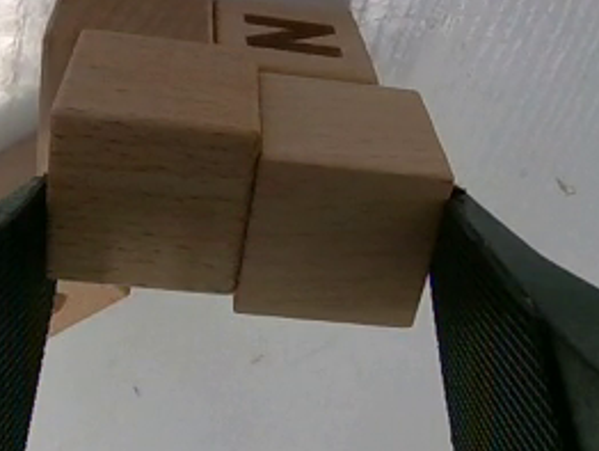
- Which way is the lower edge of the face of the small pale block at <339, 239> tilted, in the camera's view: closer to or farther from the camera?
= Farther from the camera
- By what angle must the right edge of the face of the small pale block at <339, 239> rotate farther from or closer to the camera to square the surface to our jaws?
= Turn it 3 deg closer to the camera
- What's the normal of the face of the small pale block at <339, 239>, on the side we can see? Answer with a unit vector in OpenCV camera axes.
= x=0.07, y=0.58, z=-0.81
